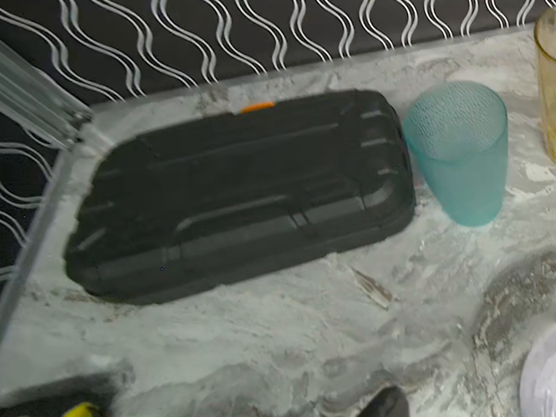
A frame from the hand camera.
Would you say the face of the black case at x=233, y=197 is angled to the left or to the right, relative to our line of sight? to the left
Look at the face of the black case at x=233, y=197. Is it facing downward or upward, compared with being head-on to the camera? upward
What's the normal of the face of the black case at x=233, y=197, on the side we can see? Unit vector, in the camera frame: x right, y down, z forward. [-0.46, -0.52, -0.72]
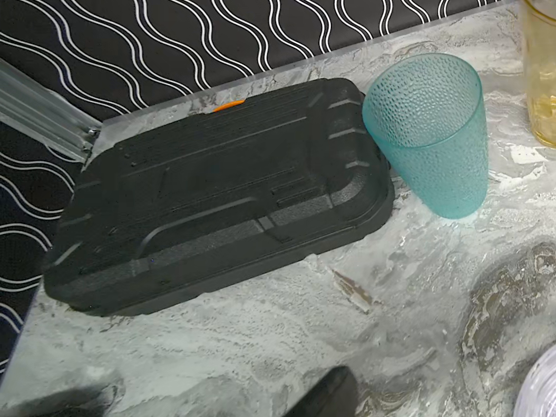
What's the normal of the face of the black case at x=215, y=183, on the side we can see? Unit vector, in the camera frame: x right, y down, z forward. [-0.55, -0.47, -0.69]
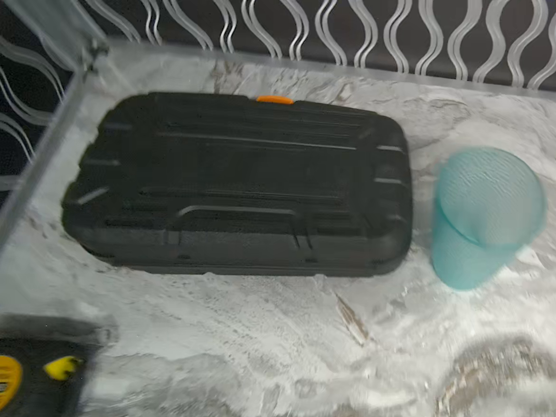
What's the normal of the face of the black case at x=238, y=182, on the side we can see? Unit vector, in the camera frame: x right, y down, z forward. [-0.28, -0.53, -0.80]
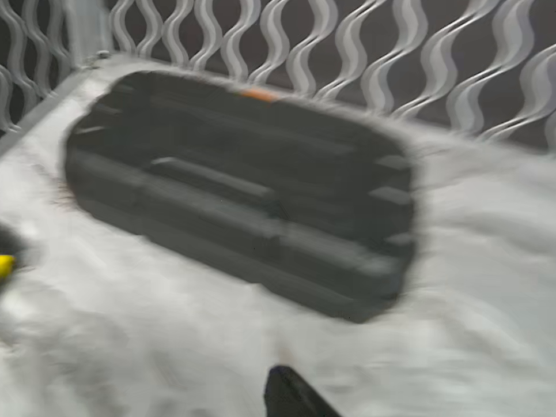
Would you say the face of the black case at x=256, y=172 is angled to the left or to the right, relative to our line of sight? to the right
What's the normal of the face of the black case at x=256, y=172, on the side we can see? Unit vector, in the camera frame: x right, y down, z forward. [0.23, -0.69, -0.69]
